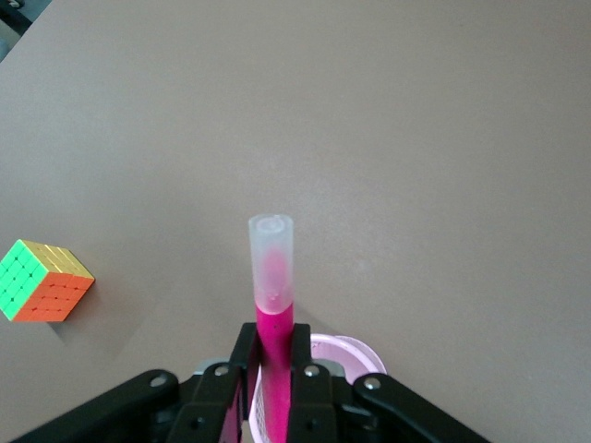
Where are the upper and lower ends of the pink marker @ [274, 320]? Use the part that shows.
[271, 214] and [279, 442]
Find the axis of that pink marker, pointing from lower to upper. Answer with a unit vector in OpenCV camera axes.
(-0.01, -0.95, -0.32)
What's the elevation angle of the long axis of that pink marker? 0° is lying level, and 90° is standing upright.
33°
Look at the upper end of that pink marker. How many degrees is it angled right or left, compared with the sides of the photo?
left by 2°
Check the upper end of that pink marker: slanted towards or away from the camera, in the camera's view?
towards
